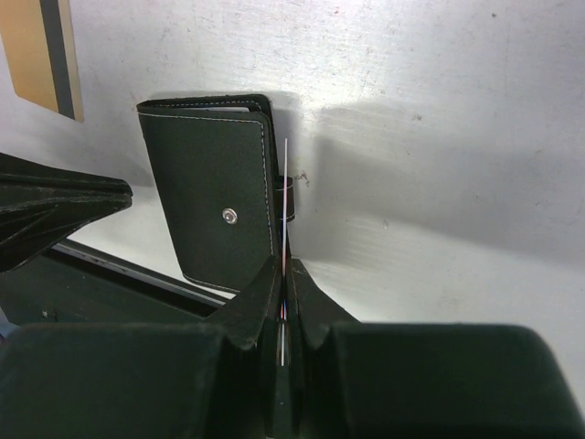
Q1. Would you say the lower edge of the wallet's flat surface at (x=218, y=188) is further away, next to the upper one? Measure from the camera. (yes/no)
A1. yes

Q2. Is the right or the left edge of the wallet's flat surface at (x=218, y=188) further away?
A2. the left edge

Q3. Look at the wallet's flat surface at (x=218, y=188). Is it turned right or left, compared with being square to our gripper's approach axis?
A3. left

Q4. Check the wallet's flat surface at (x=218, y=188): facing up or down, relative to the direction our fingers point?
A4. up

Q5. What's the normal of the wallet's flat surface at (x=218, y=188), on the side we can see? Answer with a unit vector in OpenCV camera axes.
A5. x=-0.43, y=0.45, z=-0.78

